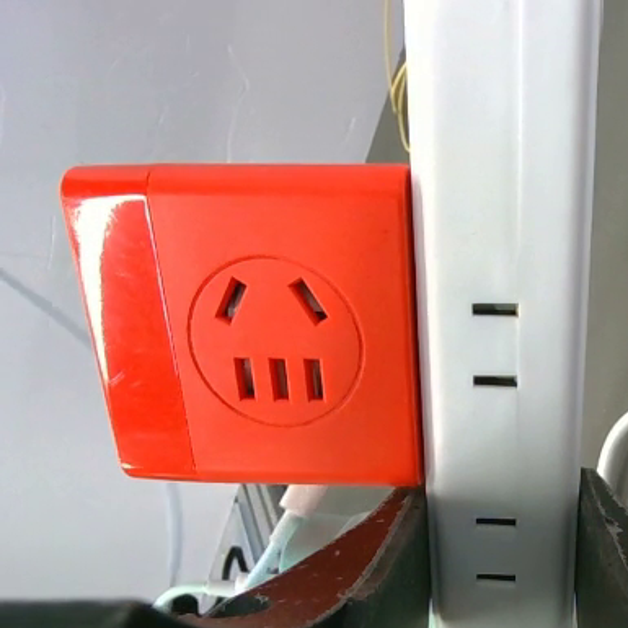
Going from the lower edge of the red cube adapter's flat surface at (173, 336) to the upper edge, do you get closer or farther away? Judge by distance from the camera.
closer
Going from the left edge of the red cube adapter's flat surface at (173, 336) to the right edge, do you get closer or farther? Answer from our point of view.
closer
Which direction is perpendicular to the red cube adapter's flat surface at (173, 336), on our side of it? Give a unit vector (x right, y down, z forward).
[-0.28, 0.23, -0.93]
